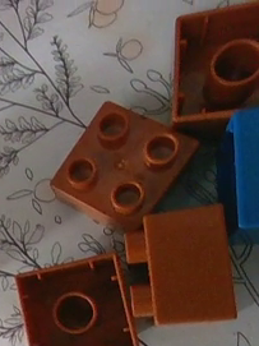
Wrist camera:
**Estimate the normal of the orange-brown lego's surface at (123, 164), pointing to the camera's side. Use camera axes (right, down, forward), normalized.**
(-0.04, -0.29, -0.96)

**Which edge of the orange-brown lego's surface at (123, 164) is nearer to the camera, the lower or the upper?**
lower

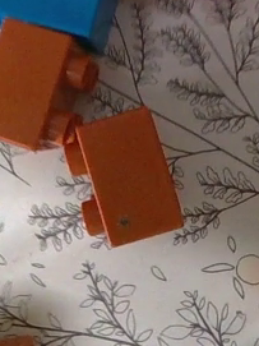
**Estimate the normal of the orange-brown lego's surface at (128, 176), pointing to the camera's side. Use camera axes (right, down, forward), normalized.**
(-0.06, 0.07, -1.00)

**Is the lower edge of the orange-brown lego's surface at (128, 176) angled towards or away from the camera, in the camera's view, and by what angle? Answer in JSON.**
{"direction": "away", "degrees": 4}

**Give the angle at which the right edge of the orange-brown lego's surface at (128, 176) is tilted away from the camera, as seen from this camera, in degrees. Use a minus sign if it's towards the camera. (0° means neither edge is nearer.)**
-4

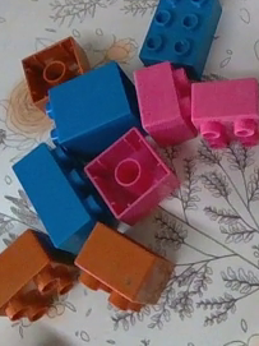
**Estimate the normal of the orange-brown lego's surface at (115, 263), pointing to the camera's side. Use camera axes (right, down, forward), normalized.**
(-0.33, -0.30, -0.90)

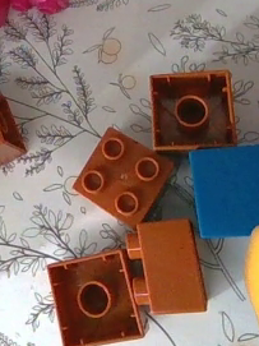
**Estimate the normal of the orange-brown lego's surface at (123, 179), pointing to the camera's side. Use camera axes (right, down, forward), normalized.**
(-0.16, -0.16, -0.97)

